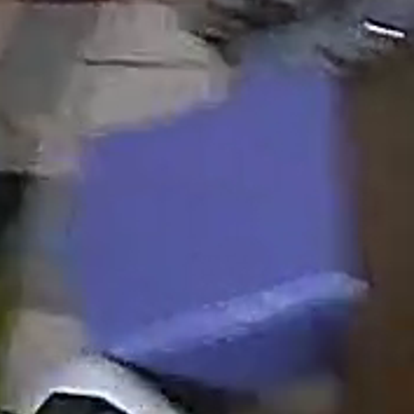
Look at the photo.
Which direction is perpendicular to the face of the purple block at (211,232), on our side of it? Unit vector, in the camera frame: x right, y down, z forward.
[-0.39, -0.56, -0.73]

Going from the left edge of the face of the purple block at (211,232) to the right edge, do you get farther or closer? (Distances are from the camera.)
closer

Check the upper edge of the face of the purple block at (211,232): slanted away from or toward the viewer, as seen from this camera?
away from the viewer

